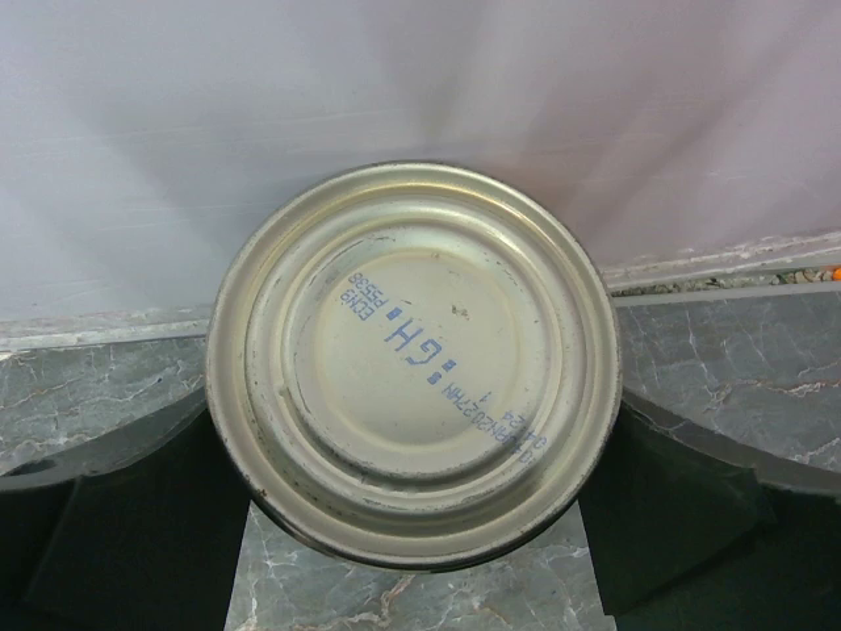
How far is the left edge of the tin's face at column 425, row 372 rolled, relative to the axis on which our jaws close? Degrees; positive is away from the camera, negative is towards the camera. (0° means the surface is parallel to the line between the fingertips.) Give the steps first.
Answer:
Normal (right, down, forward): (0.02, -0.23, -0.97)
Line between the fingertips: (1.00, 0.00, 0.01)
Result: -1
